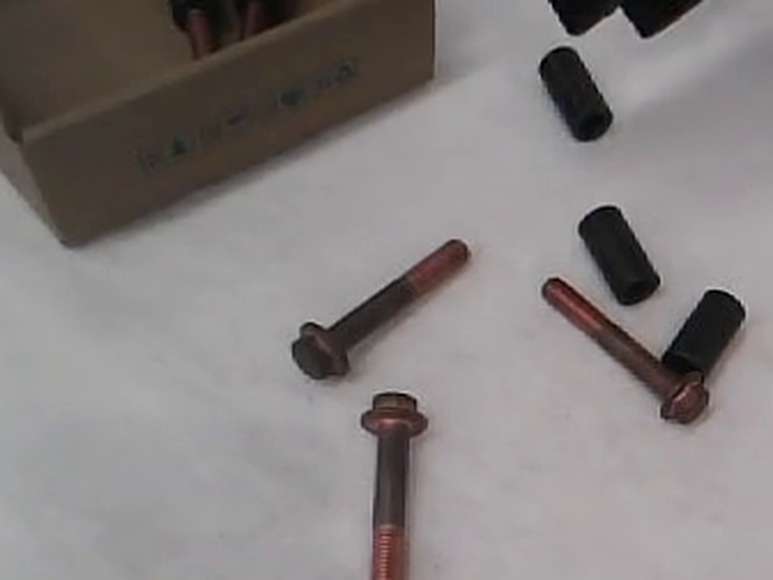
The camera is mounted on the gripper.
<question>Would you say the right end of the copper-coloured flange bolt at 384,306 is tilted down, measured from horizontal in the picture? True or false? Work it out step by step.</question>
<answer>Ends: right 468,247; left 298,366
Result: false</answer>
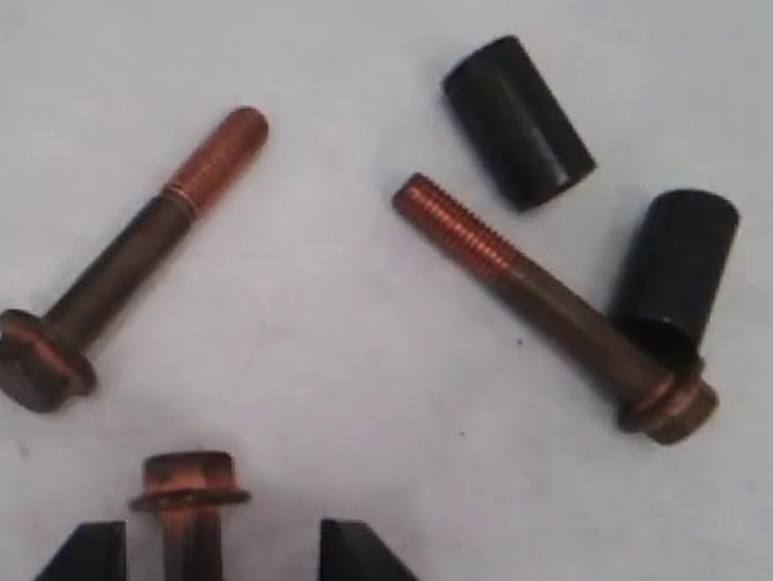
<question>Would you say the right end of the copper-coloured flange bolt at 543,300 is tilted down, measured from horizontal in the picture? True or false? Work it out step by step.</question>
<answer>Ends: right 697,429; left 404,184
Result: true</answer>
